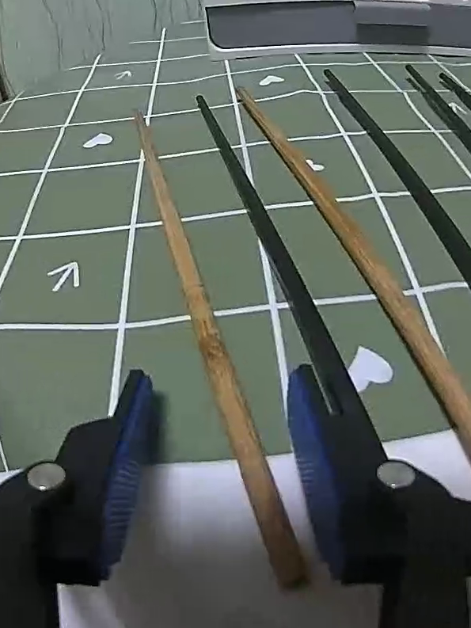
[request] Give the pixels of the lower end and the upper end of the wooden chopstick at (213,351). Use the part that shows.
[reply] (295,586) and (136,112)
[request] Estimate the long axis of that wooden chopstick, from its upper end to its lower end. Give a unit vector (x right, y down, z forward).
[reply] [0.28, 0.71, -0.65]
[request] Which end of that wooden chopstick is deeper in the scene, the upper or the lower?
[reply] the upper end
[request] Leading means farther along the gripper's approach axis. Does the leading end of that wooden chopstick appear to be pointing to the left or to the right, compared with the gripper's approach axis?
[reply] left
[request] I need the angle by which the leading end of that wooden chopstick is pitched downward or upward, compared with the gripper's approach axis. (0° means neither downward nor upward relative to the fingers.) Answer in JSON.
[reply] {"direction": "up", "degrees": 26}
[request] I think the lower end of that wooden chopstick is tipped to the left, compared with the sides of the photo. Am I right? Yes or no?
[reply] no
